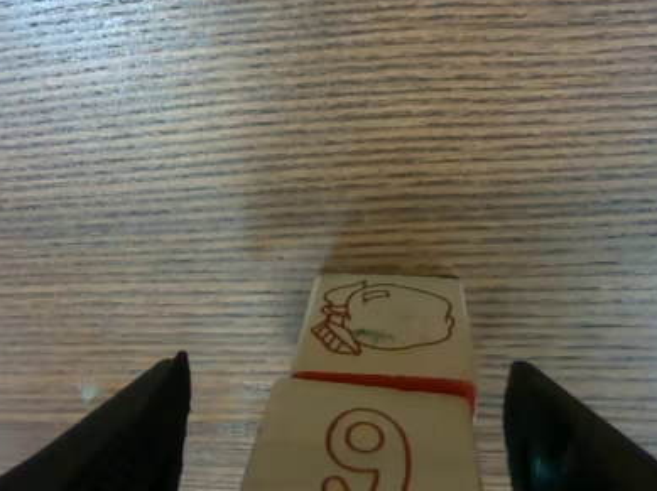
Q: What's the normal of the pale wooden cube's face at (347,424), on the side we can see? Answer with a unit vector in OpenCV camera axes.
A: [-0.04, -0.86, -0.51]
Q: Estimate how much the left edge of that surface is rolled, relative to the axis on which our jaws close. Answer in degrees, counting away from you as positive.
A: 2
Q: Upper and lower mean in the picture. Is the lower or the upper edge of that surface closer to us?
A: the lower edge
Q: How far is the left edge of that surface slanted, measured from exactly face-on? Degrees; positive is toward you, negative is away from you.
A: -2
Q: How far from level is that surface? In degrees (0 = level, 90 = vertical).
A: 87°
